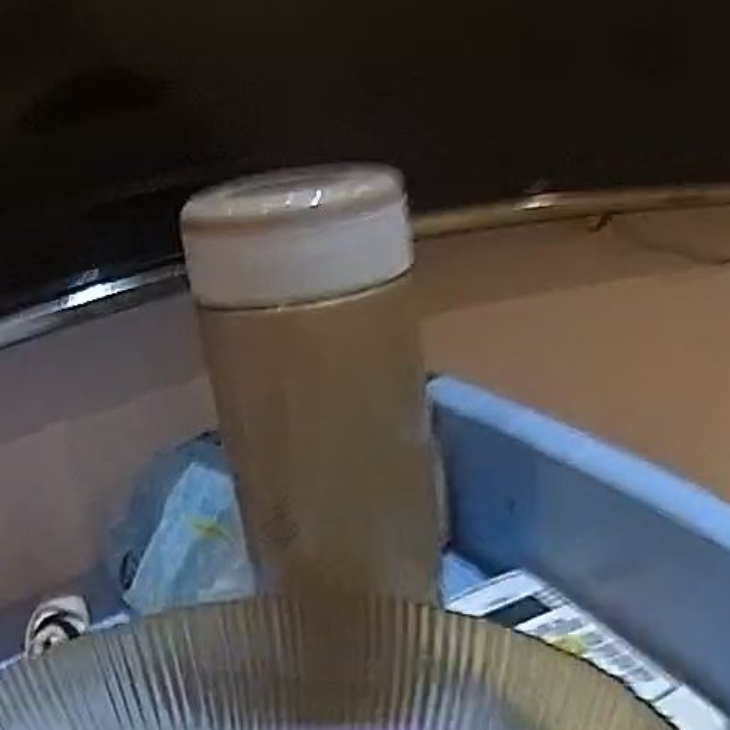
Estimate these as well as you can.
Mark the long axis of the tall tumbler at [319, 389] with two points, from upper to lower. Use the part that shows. [279, 170] and [358, 609]
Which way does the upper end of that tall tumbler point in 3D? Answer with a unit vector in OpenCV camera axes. x=-0.14, y=-0.93, z=-0.34
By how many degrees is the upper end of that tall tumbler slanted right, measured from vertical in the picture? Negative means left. -10
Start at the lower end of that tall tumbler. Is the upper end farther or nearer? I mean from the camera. Nearer
